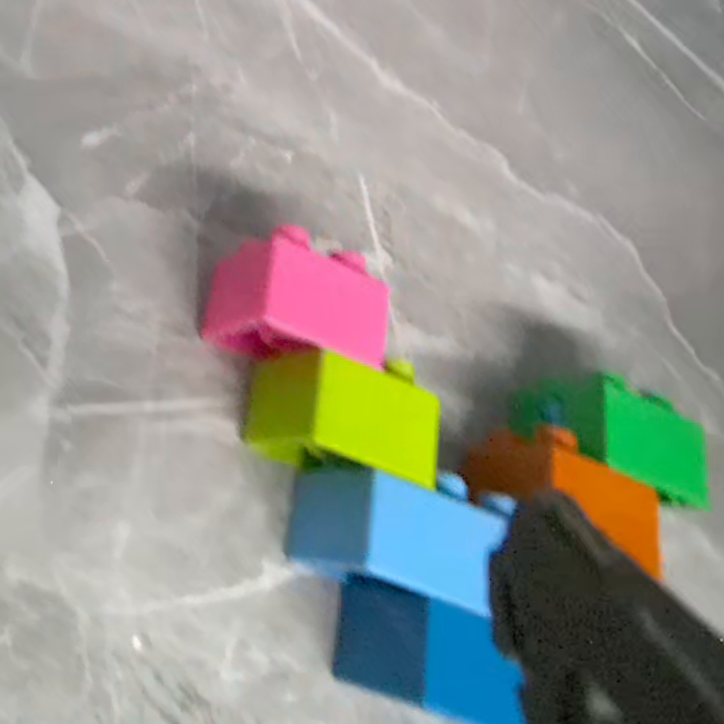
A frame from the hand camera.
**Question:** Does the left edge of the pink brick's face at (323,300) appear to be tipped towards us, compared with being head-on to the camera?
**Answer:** Yes.

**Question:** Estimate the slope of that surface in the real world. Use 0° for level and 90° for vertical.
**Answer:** 1°.

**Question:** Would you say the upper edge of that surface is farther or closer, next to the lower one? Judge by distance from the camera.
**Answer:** Farther.

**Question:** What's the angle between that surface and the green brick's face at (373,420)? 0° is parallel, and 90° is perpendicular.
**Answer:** 1°.

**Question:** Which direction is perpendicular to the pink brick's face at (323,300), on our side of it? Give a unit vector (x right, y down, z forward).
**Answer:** x=0.57, y=-0.14, z=-0.81

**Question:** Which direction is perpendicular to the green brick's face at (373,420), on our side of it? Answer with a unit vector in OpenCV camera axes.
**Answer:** x=0.58, y=-0.13, z=-0.81

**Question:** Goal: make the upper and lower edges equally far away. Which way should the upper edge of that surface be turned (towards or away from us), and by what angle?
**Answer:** Turn it towards us by 6°.

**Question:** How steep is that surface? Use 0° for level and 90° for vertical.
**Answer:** 1°.

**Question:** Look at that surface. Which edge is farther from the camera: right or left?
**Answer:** Right.

